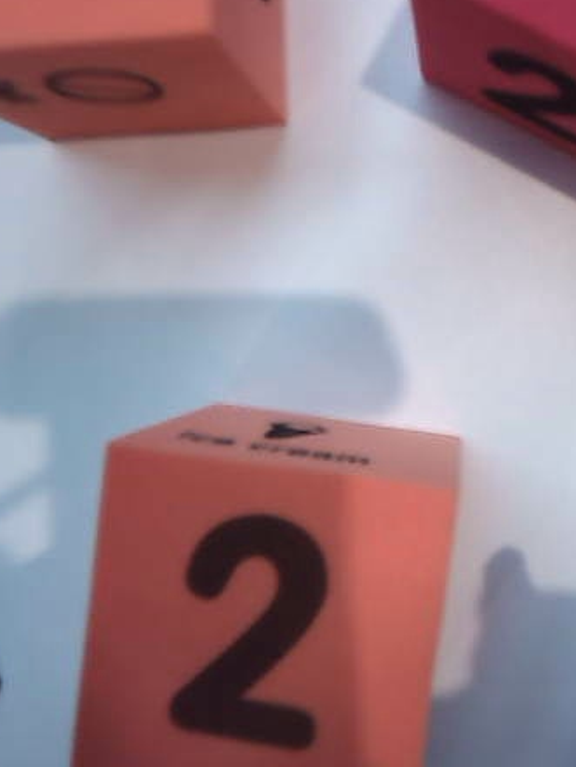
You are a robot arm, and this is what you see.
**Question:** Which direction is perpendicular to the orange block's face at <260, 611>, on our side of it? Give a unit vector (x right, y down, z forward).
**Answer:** x=-0.22, y=0.04, z=-0.97

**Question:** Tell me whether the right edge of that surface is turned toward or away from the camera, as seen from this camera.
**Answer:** Toward

